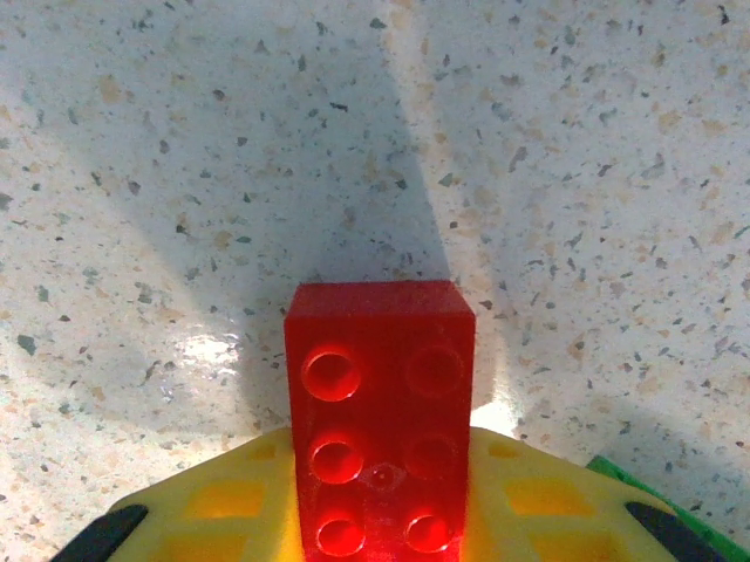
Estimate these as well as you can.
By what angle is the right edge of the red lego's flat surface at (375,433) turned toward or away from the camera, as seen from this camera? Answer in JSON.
{"direction": "away", "degrees": 2}
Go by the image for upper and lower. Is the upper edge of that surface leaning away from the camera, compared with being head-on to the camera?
nope
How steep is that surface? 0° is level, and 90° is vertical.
3°
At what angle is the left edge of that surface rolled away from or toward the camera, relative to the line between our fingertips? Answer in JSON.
{"direction": "toward", "degrees": 3}
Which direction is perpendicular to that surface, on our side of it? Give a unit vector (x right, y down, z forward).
[0.04, 0.23, -0.97]
